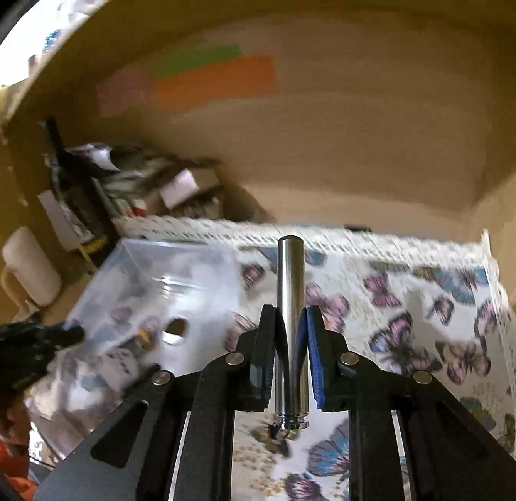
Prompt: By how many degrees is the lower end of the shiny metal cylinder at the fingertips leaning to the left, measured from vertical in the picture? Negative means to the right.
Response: 0

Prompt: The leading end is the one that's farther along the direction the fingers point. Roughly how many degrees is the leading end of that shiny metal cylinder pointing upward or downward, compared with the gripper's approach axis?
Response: Up by 48 degrees.

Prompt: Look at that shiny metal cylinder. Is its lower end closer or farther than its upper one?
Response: Closer.

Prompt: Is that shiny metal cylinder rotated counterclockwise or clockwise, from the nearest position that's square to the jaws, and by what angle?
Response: 0 degrees.

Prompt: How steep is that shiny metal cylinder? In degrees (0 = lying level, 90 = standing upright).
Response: 20 degrees.

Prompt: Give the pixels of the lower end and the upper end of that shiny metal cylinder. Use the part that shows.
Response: (291, 429) and (292, 236)

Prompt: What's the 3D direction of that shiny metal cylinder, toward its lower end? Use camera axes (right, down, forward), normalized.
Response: x=-0.06, y=0.88, z=-0.46

